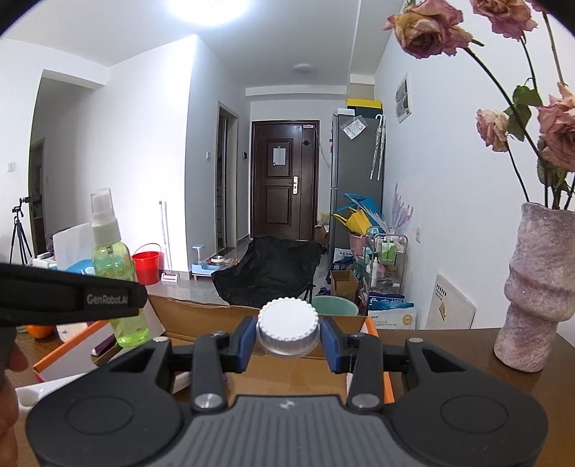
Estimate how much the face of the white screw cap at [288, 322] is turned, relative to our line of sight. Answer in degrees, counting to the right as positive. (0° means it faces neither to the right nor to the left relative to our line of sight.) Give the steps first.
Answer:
Normal (right, down, forward): x=0.02, y=-0.87, z=-0.50
Result: 1
